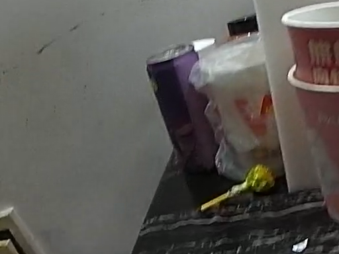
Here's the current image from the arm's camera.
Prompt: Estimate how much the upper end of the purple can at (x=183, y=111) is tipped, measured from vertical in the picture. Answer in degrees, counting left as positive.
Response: 20

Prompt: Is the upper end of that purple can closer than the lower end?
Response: Yes

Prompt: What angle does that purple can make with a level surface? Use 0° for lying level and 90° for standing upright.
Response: 87 deg

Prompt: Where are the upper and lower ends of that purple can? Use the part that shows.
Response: (x=162, y=50) and (x=206, y=173)

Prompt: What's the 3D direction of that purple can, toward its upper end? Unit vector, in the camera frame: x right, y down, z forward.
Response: x=-0.36, y=-0.88, z=-0.32

